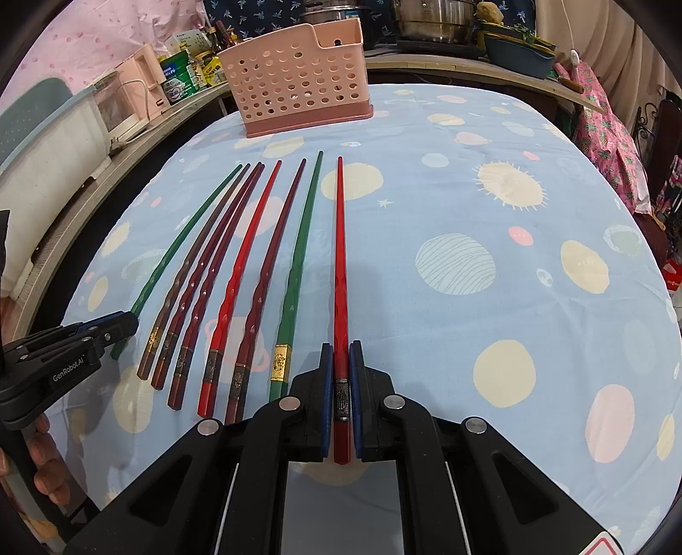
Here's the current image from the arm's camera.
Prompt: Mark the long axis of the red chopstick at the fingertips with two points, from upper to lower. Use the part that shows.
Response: (339, 156) and (342, 464)

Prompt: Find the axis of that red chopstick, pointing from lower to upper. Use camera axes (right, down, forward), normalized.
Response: (-0.01, -0.79, 0.62)

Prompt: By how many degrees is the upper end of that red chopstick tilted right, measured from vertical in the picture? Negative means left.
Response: -1

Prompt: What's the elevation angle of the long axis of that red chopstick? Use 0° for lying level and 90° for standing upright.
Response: 2 degrees

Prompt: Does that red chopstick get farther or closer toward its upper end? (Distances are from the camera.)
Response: farther

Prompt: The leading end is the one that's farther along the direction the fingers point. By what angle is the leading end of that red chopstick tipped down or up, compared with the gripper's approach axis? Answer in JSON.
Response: {"direction": "up", "degrees": 39}

